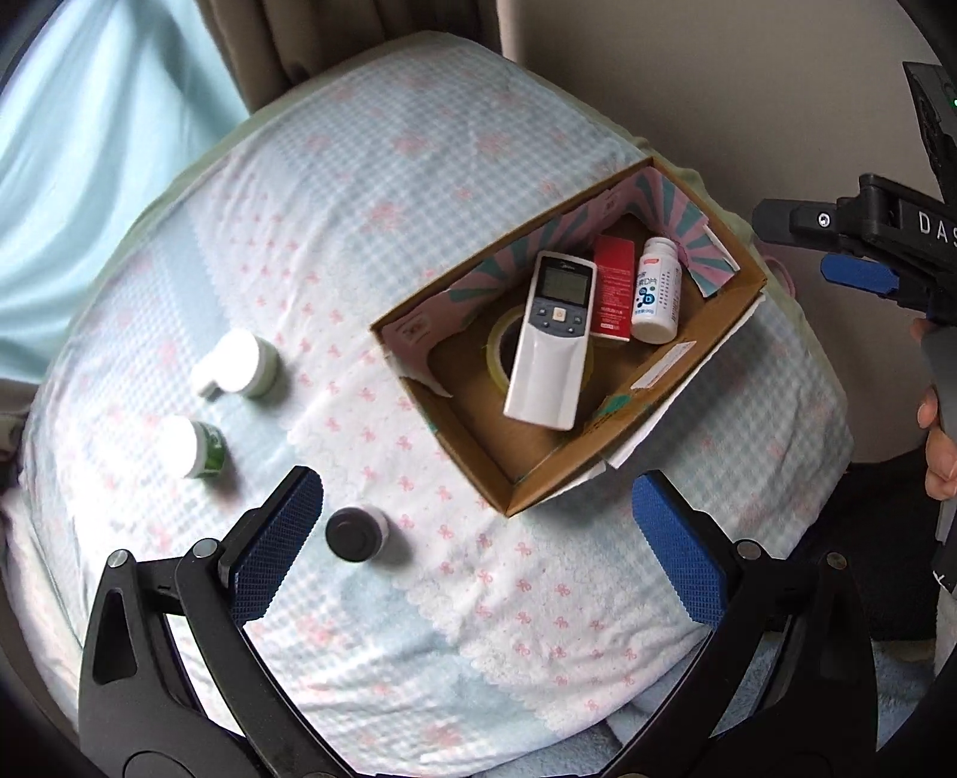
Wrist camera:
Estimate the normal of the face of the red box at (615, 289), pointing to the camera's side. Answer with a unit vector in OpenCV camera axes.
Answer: (-0.03, -0.10, -0.99)
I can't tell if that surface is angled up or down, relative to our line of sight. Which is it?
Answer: Up.
